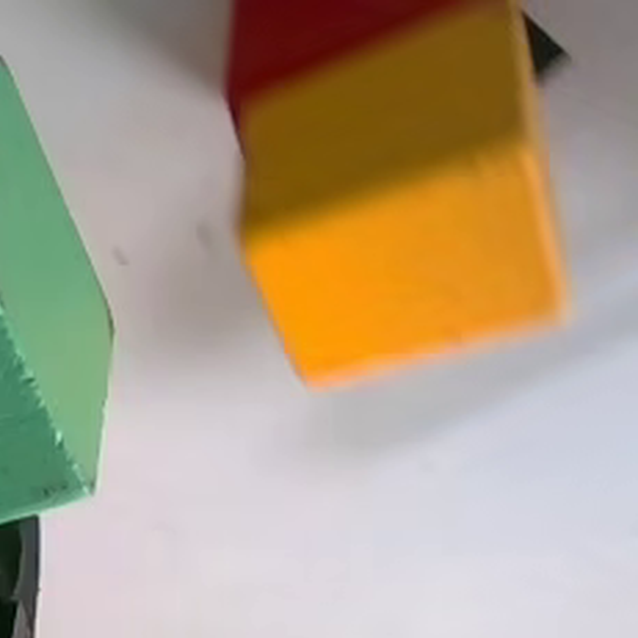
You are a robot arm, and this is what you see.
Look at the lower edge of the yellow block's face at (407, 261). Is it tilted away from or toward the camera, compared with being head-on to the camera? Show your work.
Normal (right, down, forward): (0.01, 0.62, -0.79)
Result: away from the camera

